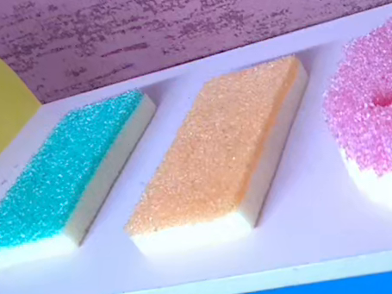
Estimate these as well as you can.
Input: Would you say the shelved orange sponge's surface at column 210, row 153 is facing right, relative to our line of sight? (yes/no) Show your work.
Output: Normal (right, down, forward): (-0.52, -0.70, -0.49)
Result: no
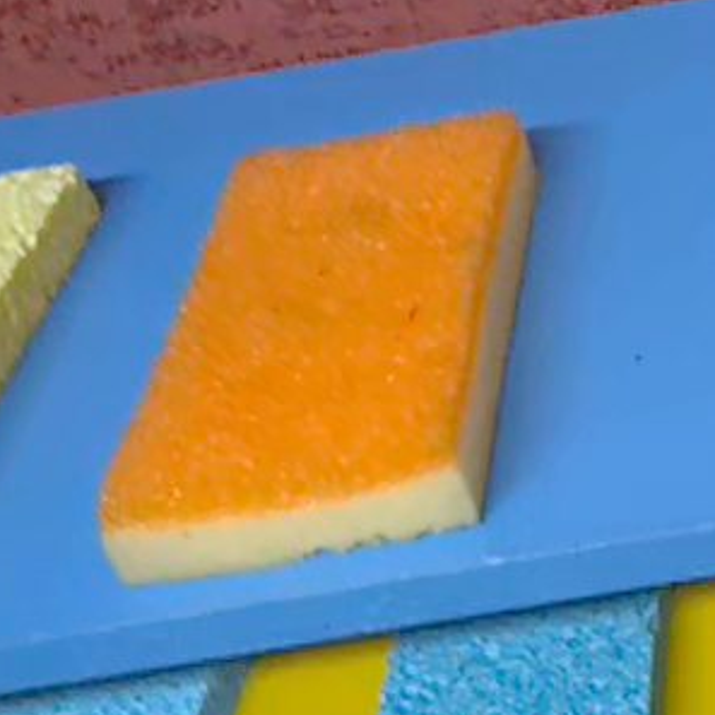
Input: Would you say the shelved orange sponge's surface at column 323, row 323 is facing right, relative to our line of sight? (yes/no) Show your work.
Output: Normal (right, down, forward): (-0.31, -0.76, -0.58)
Result: no
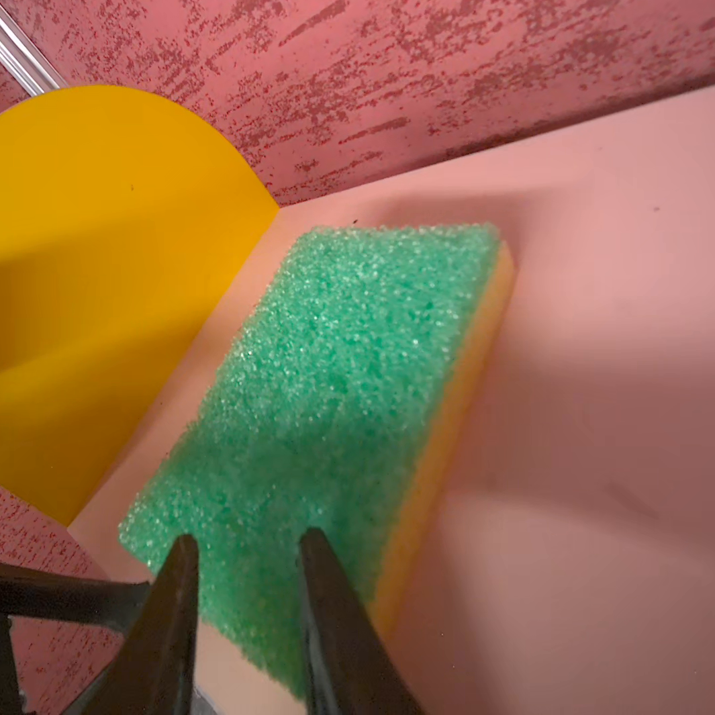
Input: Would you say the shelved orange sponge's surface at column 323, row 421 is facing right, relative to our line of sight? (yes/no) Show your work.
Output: Normal (right, down, forward): (-0.36, -0.54, -0.76)
Result: no
